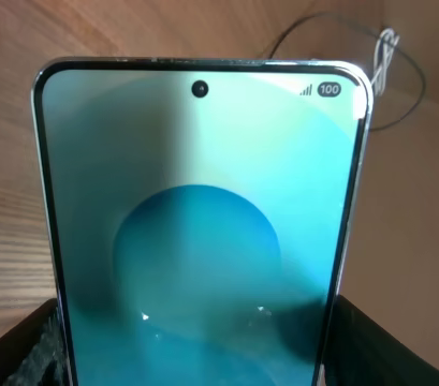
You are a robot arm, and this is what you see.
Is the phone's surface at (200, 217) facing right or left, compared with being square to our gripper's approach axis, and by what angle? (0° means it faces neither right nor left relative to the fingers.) 2 degrees left.
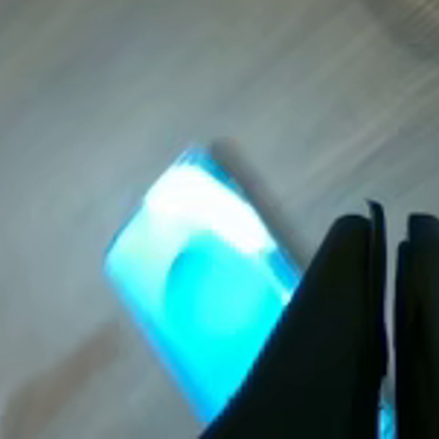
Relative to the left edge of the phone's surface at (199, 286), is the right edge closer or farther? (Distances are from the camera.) Closer.
